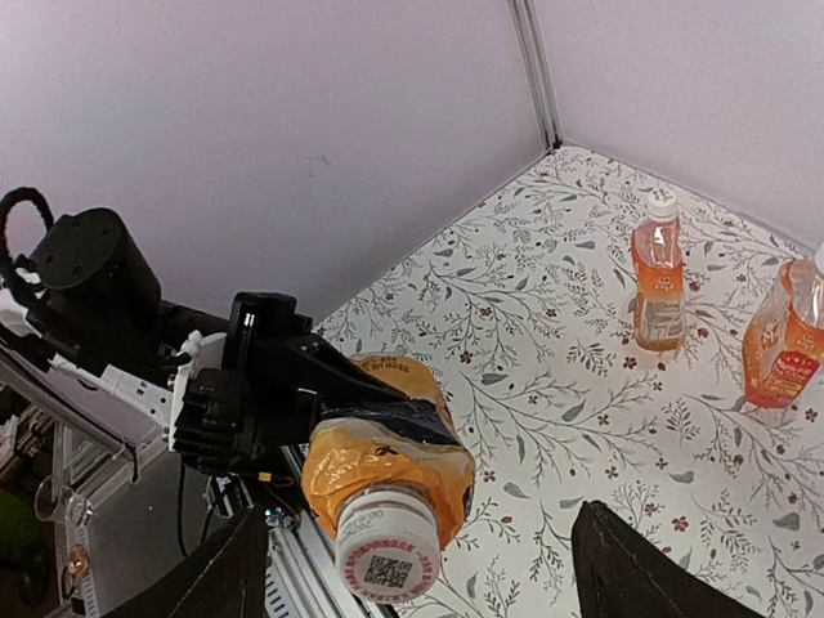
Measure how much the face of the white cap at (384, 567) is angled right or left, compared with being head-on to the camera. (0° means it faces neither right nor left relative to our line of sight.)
6° right
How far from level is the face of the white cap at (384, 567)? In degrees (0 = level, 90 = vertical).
48°
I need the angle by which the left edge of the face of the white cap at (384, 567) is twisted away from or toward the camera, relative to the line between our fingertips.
9° toward the camera
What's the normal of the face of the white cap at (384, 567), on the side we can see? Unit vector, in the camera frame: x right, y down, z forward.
x=0.15, y=-0.03, z=-0.99
